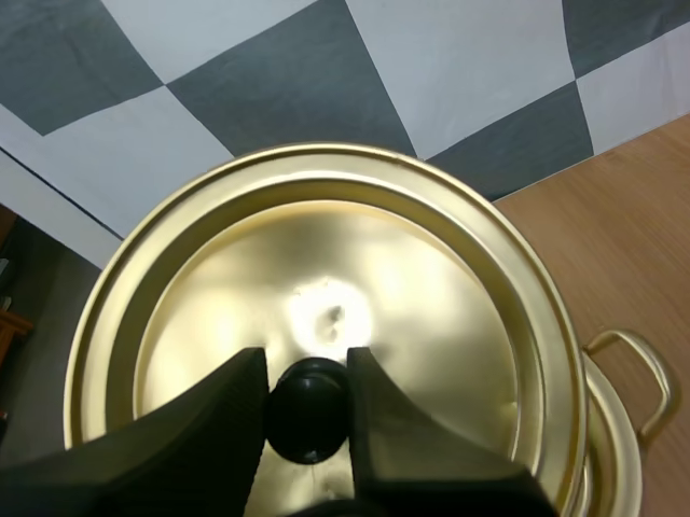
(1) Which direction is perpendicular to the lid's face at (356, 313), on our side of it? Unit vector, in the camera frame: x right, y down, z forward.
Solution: x=-0.09, y=-0.18, z=-0.98
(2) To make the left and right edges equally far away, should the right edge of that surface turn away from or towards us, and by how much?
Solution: turn it away from us by 4°
